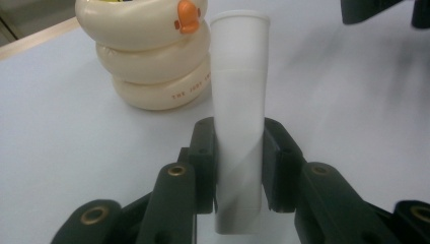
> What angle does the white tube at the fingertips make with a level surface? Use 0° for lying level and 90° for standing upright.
51 degrees.
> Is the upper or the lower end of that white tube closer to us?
The upper end.
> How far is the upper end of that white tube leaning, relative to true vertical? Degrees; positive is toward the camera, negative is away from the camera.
-39
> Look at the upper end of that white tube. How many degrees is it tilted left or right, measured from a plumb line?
3 degrees left.
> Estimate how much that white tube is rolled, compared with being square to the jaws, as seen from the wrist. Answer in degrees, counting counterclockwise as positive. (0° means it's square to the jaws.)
1
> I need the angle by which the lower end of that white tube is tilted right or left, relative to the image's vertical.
0 degrees.
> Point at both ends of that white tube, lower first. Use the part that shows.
(238,234) and (238,10)
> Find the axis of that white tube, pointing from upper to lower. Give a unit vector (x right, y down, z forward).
x=0.02, y=0.98, z=0.19
